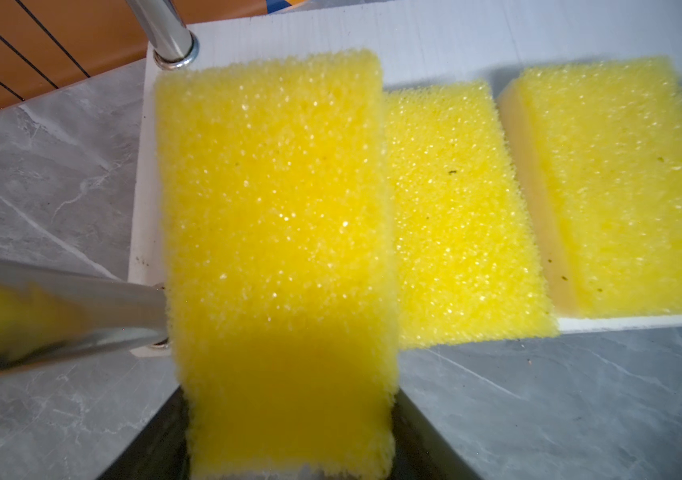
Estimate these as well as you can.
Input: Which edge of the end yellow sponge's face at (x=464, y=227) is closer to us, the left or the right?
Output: the left edge
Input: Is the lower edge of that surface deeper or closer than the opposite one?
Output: closer
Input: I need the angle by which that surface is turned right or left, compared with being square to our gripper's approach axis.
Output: left by 6 deg
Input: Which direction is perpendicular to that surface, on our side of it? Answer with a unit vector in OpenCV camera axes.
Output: x=0.12, y=-0.20, z=-0.97
